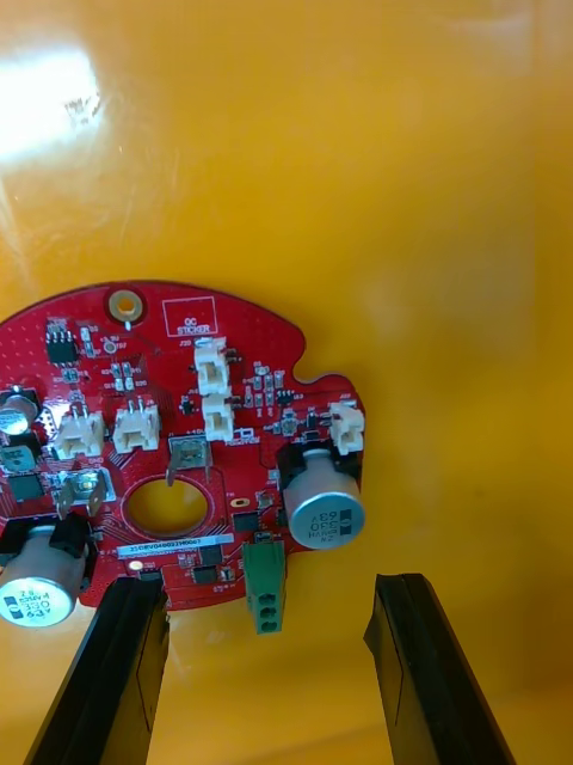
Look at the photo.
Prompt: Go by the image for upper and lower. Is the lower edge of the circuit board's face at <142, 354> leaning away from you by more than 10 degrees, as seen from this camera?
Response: yes

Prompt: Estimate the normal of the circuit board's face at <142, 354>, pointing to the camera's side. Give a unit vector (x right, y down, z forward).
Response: (0.15, 0.48, -0.87)

